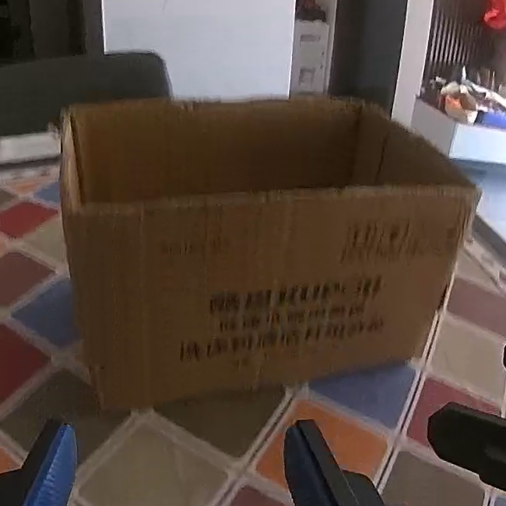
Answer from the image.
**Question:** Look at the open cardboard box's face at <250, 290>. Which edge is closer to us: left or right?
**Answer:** left

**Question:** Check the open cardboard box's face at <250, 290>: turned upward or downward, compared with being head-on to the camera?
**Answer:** down

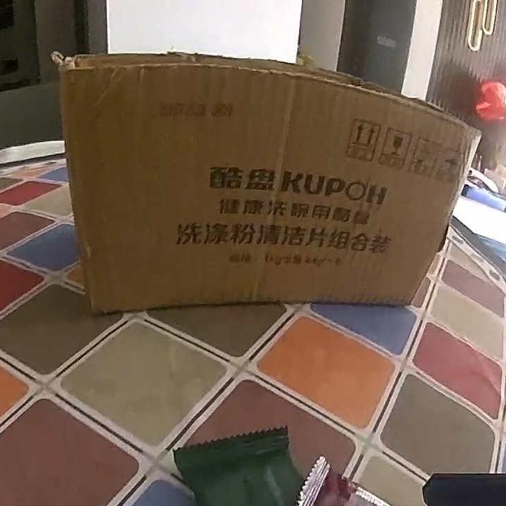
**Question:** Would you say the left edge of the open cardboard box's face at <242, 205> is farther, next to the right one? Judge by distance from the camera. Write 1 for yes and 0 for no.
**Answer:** 0

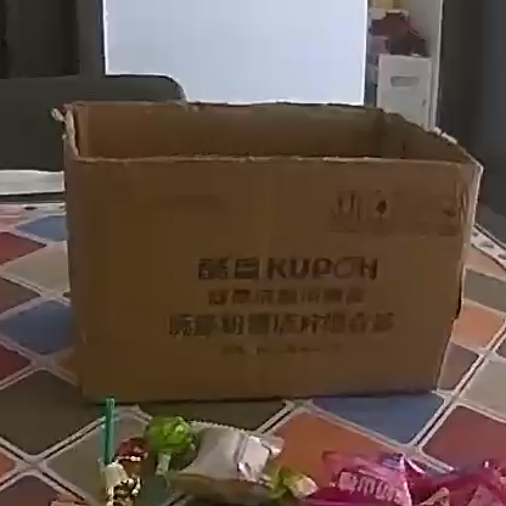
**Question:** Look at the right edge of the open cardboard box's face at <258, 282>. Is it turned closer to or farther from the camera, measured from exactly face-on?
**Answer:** farther

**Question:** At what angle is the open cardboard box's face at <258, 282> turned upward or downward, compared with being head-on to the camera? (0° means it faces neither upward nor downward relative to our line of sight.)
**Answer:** down by 27°

